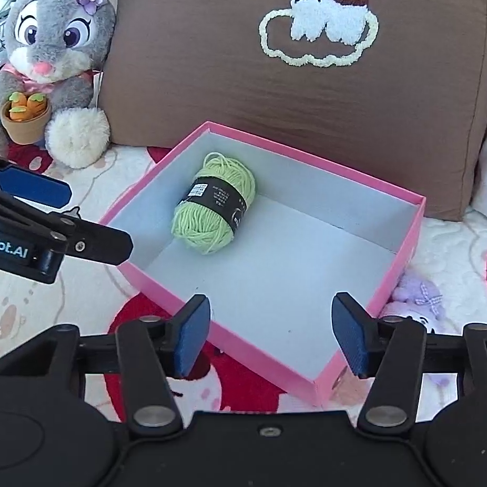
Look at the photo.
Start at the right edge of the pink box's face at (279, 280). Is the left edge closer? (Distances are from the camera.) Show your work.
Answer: Normal (right, down, forward): x=-0.20, y=-0.56, z=-0.80
Result: No.
